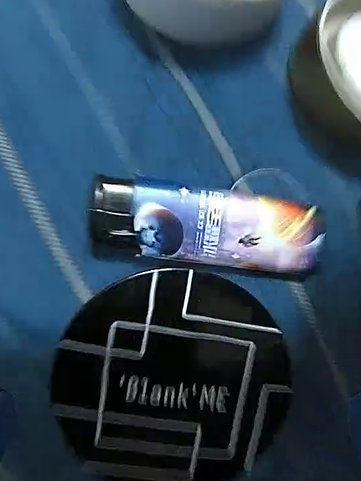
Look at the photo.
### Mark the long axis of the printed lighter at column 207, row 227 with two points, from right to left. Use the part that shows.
column 324, row 247 and column 90, row 210

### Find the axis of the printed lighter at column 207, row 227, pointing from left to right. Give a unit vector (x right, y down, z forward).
(0.98, 0.15, 0.16)

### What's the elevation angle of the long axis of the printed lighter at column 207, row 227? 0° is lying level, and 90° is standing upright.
1°

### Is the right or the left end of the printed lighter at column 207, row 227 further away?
right

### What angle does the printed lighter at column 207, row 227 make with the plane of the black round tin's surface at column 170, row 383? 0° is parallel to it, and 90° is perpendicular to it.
1°

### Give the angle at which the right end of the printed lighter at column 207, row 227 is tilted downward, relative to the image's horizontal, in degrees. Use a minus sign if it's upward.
9

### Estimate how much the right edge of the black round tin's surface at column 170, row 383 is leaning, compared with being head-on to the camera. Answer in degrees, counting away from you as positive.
7

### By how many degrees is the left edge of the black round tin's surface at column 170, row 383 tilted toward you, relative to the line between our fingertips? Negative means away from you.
7

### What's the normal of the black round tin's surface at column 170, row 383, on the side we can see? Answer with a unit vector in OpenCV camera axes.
(0.14, 0.01, -0.99)

